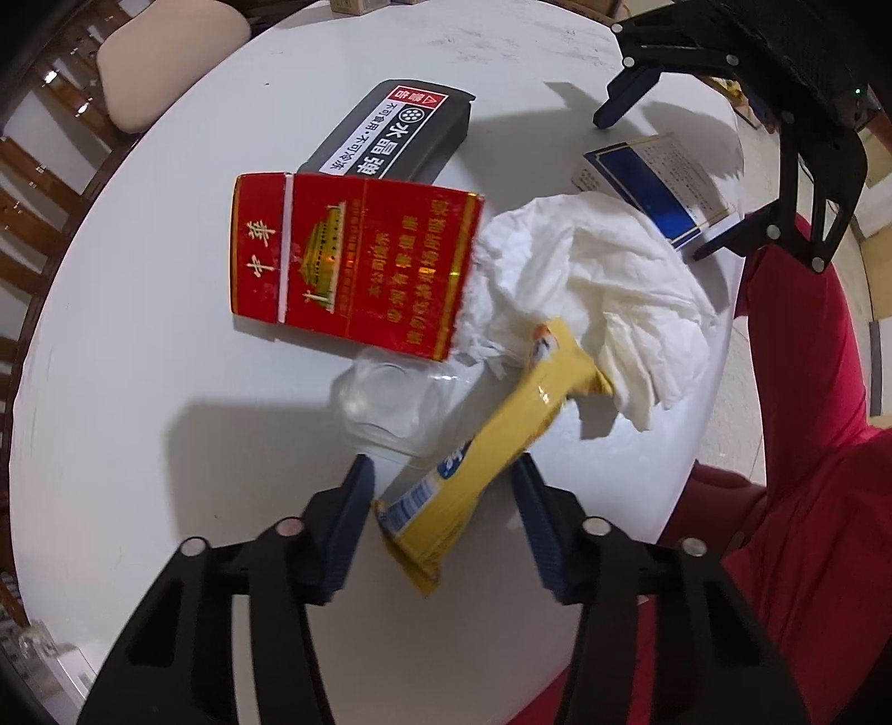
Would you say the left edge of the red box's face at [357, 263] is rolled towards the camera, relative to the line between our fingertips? nope
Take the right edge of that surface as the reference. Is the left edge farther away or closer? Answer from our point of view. farther away
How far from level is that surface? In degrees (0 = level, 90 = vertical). 34°
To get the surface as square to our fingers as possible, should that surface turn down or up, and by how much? turn it 10° up
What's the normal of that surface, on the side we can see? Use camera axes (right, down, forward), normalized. (-0.12, 0.39, -0.91)
